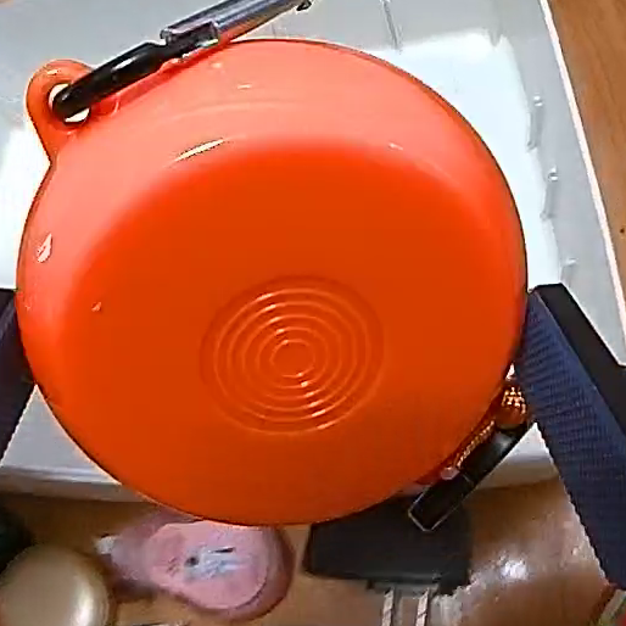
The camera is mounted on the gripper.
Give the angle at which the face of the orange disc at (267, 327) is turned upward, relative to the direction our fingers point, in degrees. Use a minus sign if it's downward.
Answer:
3
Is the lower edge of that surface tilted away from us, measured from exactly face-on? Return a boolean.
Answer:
True
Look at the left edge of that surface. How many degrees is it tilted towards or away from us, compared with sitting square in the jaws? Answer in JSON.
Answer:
{"direction": "towards", "degrees": 6}
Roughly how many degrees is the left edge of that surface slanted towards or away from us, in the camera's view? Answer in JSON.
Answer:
{"direction": "towards", "degrees": 6}
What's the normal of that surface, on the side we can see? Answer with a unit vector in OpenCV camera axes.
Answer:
[0.15, 0.47, -0.87]
